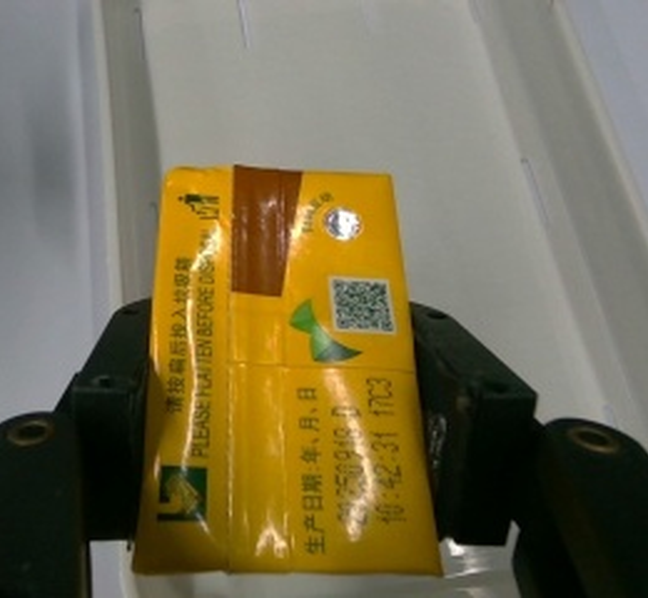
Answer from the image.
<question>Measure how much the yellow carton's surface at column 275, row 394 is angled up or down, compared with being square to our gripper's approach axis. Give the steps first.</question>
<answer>Normal (right, down, forward): (0.20, -0.36, -0.91)
Fingers: (-0.18, -0.31, 0.93)
Result: Up by 39°</answer>
